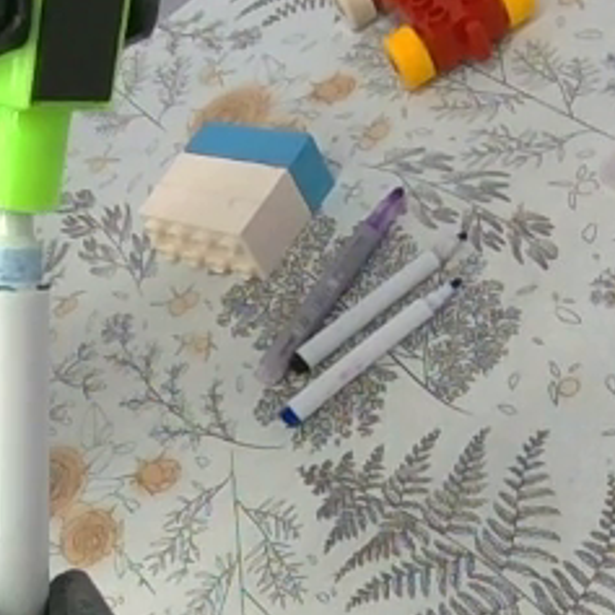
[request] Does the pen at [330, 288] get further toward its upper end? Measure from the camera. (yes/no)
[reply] Yes.
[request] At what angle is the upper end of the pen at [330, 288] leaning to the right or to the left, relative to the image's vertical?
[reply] 37° right.
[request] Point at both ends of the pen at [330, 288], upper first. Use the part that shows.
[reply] [403, 191] and [261, 381]
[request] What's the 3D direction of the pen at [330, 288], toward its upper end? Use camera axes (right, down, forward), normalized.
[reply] x=0.54, y=-0.74, z=0.41
